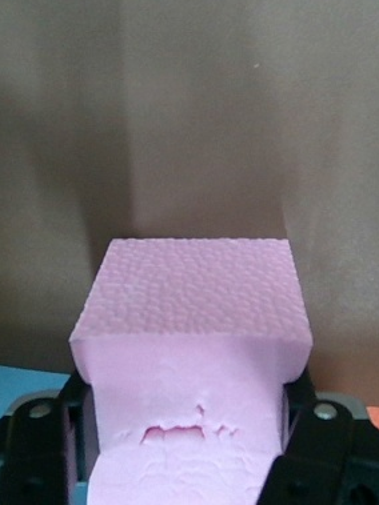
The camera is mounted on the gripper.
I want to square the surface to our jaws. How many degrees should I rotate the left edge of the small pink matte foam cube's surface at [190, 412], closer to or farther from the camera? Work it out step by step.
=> Normal (right, down, forward): (-0.04, 0.42, -0.90)
Line between the fingertips: (1.00, -0.01, -0.08)
Result: Turn it farther from the camera by 2 deg
